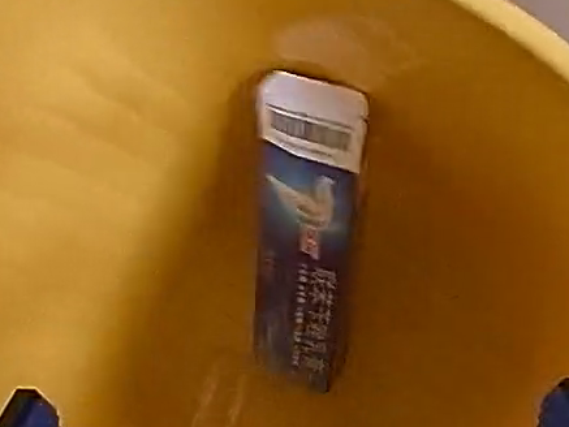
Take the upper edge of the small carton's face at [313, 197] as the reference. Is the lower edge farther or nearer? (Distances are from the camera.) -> farther
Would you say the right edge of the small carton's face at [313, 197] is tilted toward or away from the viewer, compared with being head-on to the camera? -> toward the viewer
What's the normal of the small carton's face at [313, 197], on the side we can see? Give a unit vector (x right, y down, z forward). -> x=-0.34, y=0.62, z=-0.71
